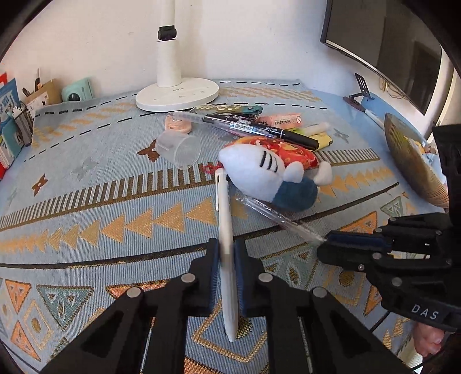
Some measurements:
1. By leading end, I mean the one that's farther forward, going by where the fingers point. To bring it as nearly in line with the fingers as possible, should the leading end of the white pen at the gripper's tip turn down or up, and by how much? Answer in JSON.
{"turn": "down", "degrees": 41}
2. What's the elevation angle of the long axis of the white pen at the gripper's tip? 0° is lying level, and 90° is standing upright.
2°.
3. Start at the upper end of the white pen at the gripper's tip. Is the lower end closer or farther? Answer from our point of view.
Closer.
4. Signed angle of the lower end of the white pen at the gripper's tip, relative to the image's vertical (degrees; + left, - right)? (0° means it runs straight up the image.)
-4
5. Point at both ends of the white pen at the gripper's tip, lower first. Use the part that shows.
(233, 341) and (220, 167)
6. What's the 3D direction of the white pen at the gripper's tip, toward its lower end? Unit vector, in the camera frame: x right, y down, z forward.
x=0.08, y=0.80, z=-0.60
